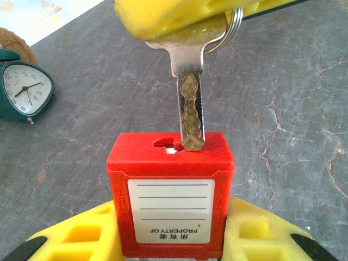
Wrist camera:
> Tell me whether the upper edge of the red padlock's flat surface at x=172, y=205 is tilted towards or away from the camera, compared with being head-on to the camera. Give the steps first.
Normal (right, down, forward): (-0.02, 0.35, -0.94)
Result: towards
